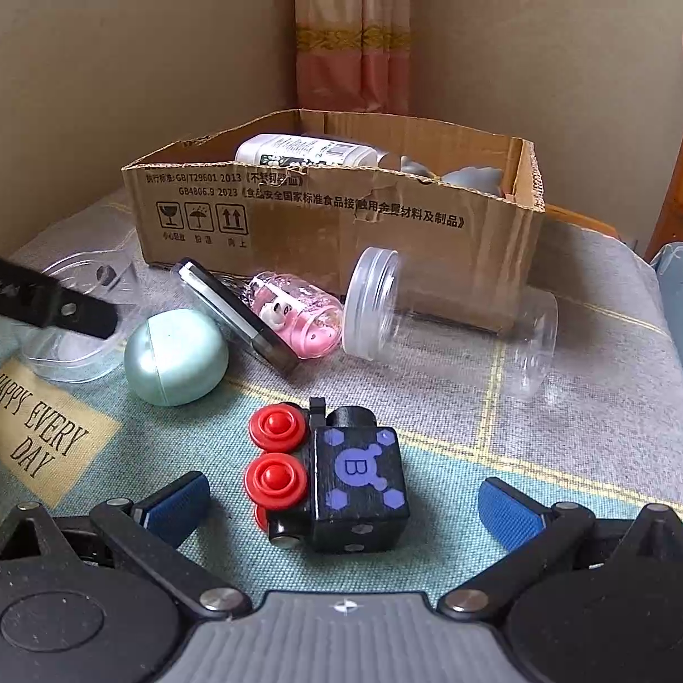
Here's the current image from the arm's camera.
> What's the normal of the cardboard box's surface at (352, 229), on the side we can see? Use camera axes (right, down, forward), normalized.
[-0.35, 0.59, -0.73]
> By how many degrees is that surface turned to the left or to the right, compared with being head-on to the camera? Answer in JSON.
{"direction": "left", "degrees": 21}
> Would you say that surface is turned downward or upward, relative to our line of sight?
Down.
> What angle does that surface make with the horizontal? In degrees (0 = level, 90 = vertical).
89°.
